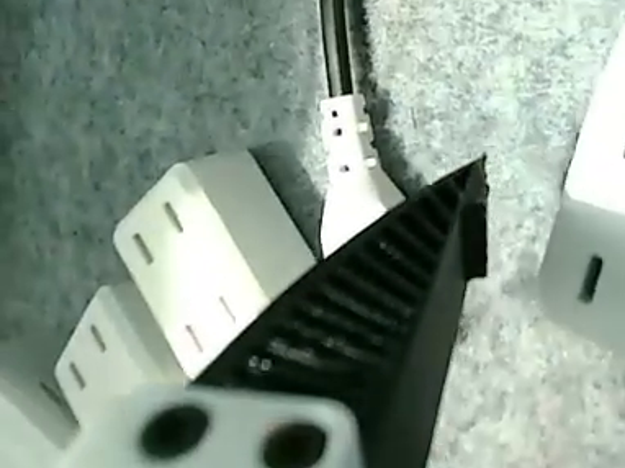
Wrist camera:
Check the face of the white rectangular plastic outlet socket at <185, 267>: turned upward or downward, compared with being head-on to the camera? downward
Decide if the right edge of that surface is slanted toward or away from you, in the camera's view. toward me
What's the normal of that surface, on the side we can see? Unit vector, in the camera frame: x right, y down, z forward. (-0.67, 0.25, -0.70)
